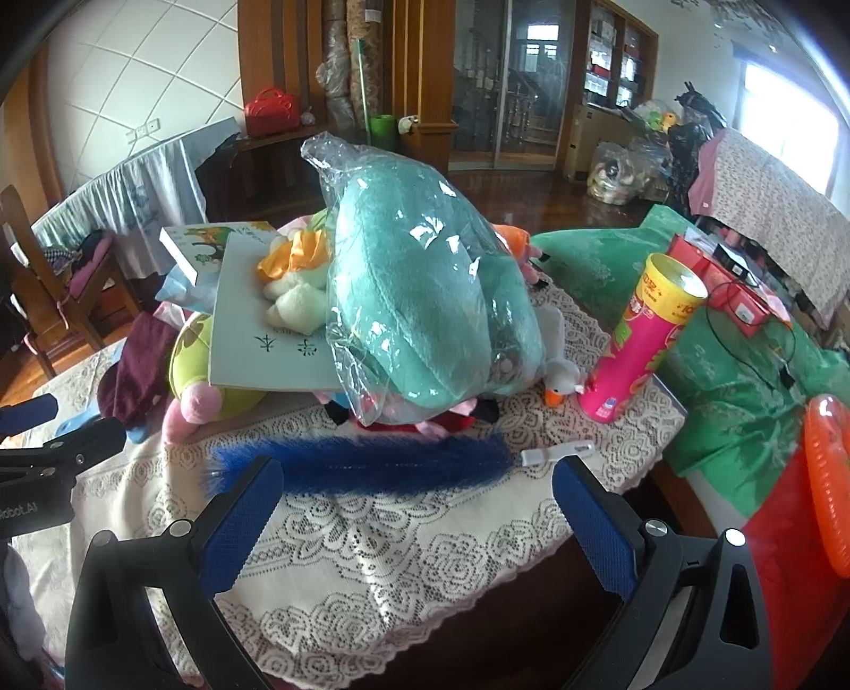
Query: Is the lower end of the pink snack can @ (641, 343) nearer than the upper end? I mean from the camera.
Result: no
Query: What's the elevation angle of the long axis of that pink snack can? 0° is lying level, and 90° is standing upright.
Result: 88 deg
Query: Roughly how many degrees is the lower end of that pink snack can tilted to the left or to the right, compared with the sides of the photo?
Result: 32 deg left
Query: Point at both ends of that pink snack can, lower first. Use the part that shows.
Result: (589, 416) and (684, 265)
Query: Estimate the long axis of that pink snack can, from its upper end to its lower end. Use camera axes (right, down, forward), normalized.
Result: (-0.04, 0.69, 0.72)
